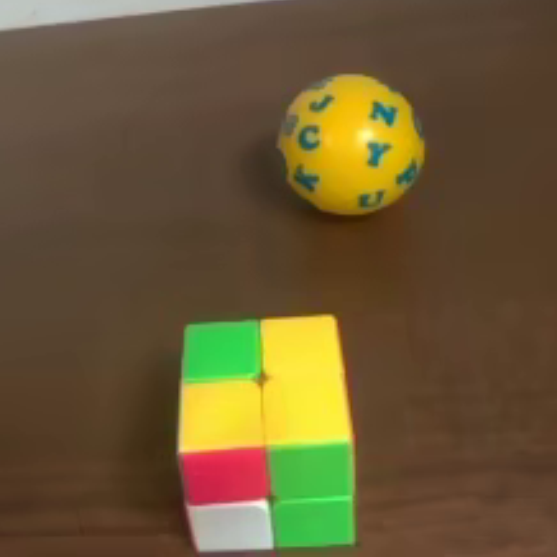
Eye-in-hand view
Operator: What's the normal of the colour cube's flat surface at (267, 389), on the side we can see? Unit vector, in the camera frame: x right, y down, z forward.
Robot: x=-0.06, y=-0.74, z=-0.67
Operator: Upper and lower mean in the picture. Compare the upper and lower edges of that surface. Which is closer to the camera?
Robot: the lower edge
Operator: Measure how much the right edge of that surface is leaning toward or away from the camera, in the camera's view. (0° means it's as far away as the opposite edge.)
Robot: toward the camera by 5°
